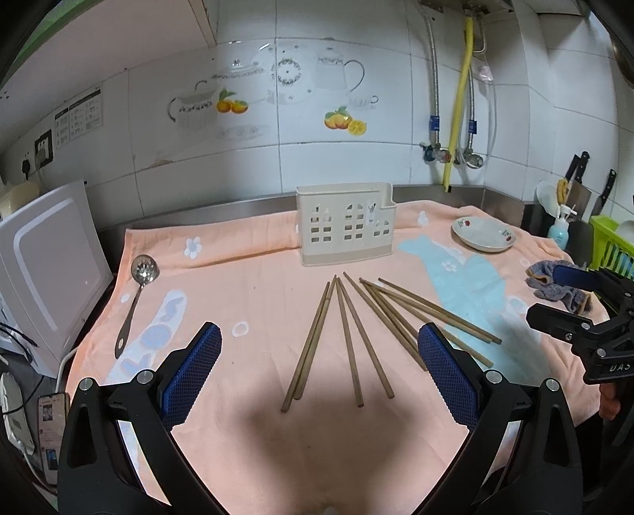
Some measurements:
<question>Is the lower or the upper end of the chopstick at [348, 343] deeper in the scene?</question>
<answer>Upper.</answer>
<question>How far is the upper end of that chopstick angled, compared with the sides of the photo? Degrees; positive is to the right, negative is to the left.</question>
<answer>-11</answer>
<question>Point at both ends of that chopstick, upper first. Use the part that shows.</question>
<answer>[336, 278] and [360, 407]</answer>
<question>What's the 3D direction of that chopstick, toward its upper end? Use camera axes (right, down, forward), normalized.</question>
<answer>[-0.05, -0.49, 0.87]</answer>
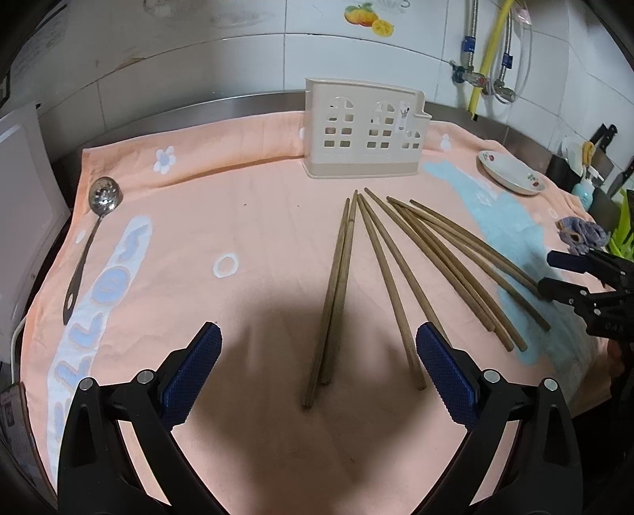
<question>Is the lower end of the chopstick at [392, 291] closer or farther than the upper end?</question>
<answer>Closer.</answer>
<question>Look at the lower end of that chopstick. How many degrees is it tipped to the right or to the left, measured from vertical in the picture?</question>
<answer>Right by 18°.</answer>
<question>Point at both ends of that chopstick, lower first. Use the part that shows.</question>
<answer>[421, 389] and [357, 195]</answer>
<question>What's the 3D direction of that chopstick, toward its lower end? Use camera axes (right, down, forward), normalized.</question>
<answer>[0.09, 0.73, -0.68]</answer>
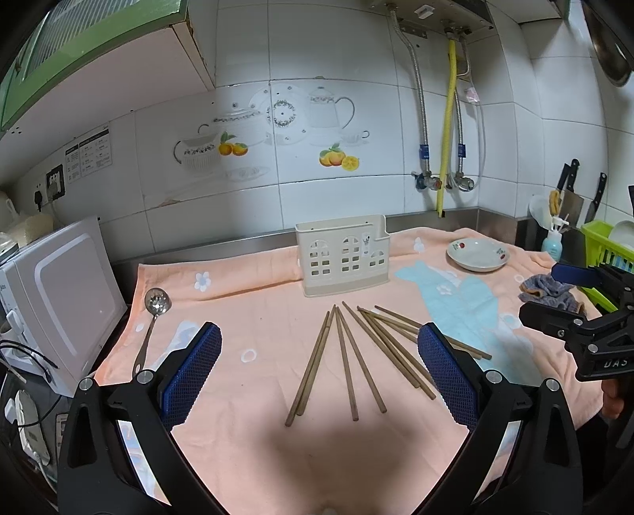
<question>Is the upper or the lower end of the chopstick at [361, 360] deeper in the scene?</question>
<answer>Upper.</answer>
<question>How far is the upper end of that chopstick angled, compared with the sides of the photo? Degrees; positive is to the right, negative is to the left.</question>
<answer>-24</answer>
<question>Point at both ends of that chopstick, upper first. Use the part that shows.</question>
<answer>[337, 307] and [384, 412]</answer>
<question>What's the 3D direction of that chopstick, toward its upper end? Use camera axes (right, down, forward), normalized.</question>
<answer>[-0.17, -0.36, 0.92]</answer>
